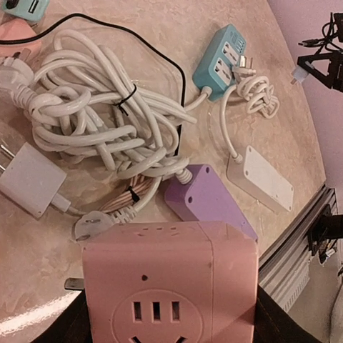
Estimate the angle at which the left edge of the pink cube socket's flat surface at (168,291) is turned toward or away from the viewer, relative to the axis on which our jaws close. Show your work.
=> Normal (right, down, forward): [0.00, -0.09, -1.00]
Line between the fingertips: [1.00, -0.02, 0.01]
Result: 0°
